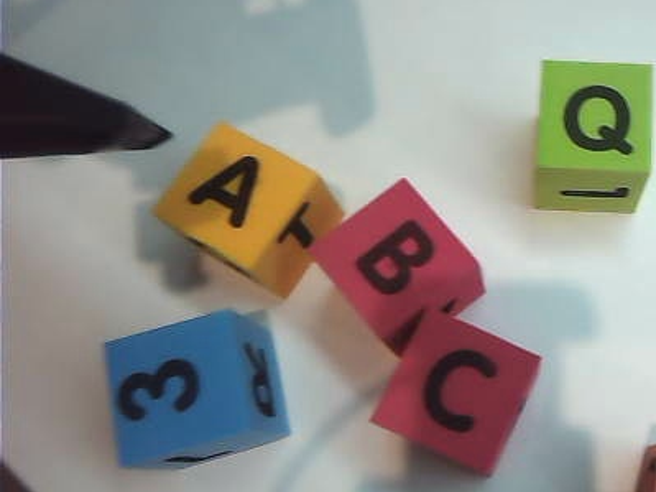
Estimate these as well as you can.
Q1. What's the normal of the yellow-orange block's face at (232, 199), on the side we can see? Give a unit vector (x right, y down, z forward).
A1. x=-0.23, y=-0.31, z=-0.92

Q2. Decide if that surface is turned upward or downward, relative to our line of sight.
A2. up

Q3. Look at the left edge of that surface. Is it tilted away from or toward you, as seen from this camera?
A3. away

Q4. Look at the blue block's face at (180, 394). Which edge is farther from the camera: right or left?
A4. left

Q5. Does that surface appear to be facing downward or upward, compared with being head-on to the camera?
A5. up

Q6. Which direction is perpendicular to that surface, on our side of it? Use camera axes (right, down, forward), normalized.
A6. x=-0.25, y=-0.32, z=-0.92

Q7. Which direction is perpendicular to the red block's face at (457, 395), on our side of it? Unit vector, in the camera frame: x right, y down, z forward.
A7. x=-0.24, y=-0.31, z=-0.92

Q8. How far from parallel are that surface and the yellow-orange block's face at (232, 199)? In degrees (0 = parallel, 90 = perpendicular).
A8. 0 degrees

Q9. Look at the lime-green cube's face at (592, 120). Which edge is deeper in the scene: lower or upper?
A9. upper

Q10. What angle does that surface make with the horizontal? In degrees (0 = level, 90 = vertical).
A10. 0 degrees

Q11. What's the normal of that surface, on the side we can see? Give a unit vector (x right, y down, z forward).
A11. x=-0.25, y=-0.31, z=-0.92

